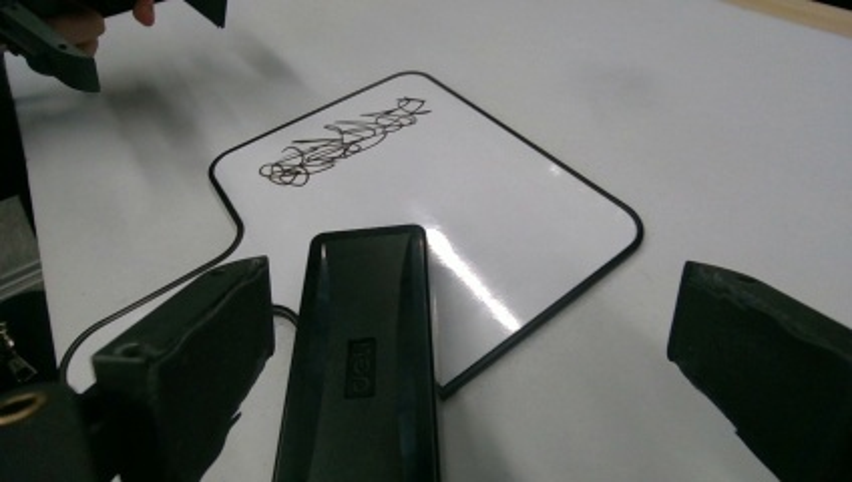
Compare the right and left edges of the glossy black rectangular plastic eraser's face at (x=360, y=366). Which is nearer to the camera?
The right edge.
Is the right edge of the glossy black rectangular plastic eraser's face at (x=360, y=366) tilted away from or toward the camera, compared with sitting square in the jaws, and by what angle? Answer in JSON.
{"direction": "toward", "degrees": 6}
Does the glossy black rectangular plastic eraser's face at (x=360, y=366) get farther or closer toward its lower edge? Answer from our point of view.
Closer.
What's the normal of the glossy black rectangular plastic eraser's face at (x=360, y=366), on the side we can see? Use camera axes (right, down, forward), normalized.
(-0.10, -0.63, -0.77)
